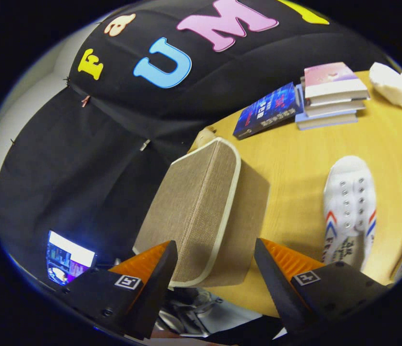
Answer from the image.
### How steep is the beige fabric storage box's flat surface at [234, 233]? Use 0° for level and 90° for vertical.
88°.

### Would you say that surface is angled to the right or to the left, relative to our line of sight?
Right.

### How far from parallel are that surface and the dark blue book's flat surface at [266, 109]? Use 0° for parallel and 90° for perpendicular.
79°.

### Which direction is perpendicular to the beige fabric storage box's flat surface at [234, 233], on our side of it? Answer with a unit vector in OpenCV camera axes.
x=0.64, y=-0.15, z=-0.75

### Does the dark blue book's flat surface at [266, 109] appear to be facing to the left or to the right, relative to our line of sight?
Left.

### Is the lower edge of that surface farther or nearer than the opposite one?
Nearer.

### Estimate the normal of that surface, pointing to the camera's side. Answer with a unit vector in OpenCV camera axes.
x=-0.81, y=-0.48, z=-0.34

